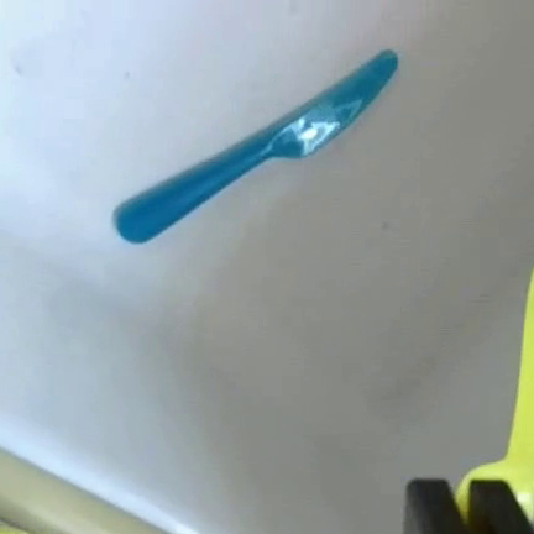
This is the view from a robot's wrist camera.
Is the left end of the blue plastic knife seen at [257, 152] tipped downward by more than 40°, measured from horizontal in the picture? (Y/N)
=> N
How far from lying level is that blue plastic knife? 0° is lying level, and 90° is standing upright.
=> 0°
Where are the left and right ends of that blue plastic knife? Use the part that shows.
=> [116, 230] and [404, 71]
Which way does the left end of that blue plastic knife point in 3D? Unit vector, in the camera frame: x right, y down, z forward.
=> (-0.88, 0.47, 0.03)
